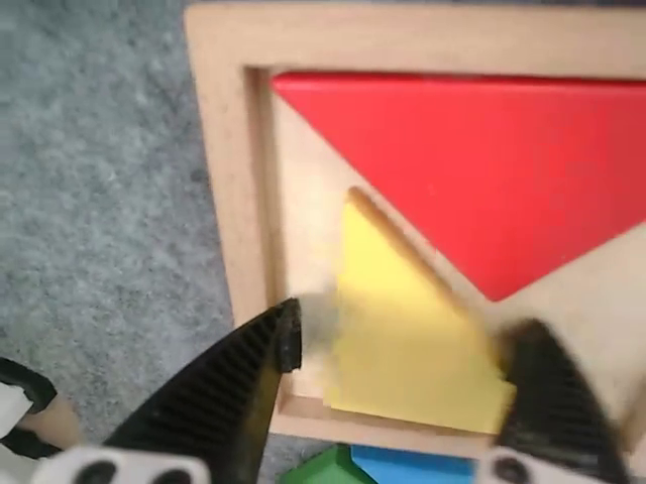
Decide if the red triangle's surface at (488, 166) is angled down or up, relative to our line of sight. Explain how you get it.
Normal (right, down, forward): x=-0.14, y=0.55, z=-0.82
Result: down
